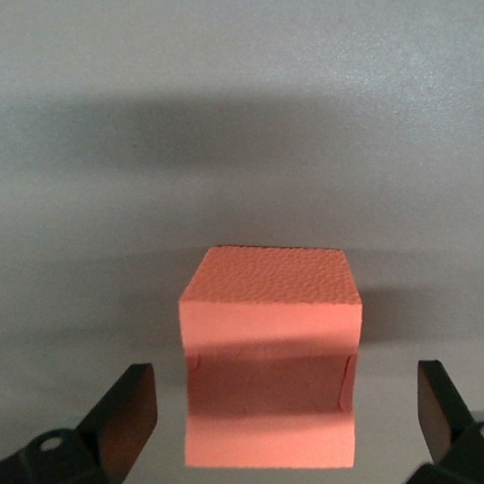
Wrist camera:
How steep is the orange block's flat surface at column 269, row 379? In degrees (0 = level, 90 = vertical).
1°

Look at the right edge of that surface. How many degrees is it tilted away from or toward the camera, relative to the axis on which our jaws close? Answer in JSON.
{"direction": "away", "degrees": 1}

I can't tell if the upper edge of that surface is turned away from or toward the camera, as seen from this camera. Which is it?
Toward

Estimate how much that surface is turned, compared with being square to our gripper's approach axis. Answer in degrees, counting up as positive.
-6

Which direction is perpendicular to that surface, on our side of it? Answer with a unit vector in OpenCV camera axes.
(-0.14, 0.30, -0.95)

